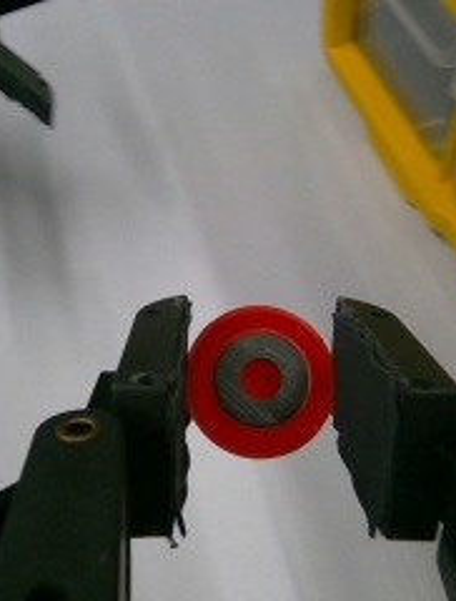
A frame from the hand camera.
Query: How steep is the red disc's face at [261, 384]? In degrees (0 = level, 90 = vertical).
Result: 23 degrees.
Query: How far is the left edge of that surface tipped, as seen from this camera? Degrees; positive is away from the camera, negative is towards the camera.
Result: -7
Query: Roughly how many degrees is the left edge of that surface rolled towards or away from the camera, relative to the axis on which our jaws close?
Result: 0 degrees.
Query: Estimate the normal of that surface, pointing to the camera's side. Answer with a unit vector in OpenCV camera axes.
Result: x=0.05, y=-0.14, z=-0.99
